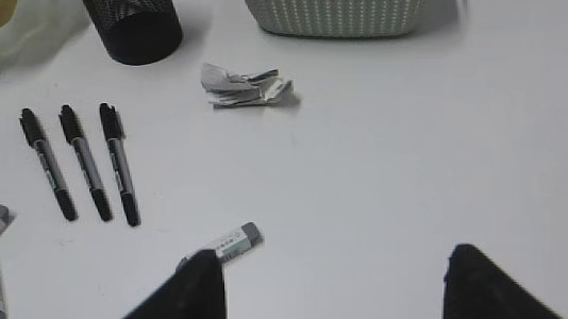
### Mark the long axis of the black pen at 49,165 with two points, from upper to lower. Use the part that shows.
24,109 and 74,220

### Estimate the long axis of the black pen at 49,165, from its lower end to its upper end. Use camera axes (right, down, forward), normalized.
[-0.50, -0.64, 0.58]

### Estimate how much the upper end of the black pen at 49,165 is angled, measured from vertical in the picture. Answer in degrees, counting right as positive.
-24

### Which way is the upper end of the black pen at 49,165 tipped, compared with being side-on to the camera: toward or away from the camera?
Away.

